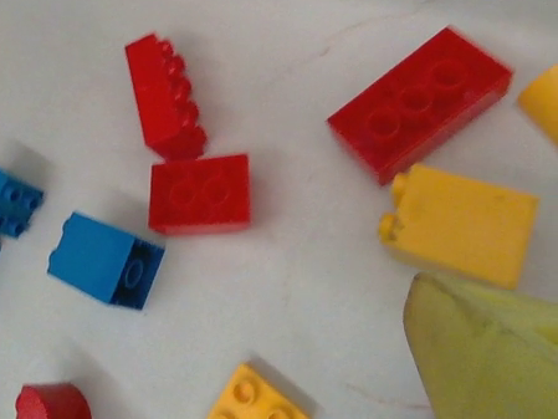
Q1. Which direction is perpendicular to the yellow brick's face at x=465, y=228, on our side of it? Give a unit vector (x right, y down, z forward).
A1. (-0.24, -0.23, -0.94)

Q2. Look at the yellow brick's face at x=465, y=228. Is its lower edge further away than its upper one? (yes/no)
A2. No

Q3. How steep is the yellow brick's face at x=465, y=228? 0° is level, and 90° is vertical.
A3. 1 degree

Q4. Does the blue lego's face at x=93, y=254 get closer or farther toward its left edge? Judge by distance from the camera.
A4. Farther

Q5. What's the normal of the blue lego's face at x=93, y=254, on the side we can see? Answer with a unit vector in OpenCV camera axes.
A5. (-0.22, -0.25, -0.94)

